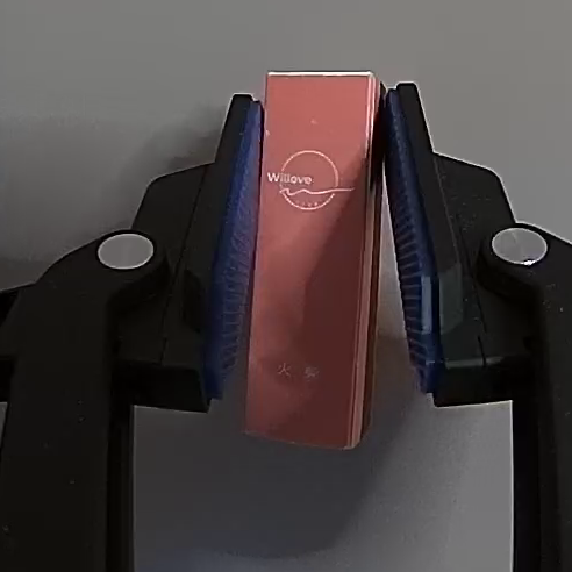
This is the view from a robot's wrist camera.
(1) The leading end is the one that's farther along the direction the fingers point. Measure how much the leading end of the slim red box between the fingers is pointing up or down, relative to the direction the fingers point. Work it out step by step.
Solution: Ends: upper (322, 72); lower (311, 447)
Axis, lower to upper (right, down, forward): x=0.04, y=-1.00, z=-0.05
Fingers: x=0.05, y=-0.68, z=0.73
Result: 50° up
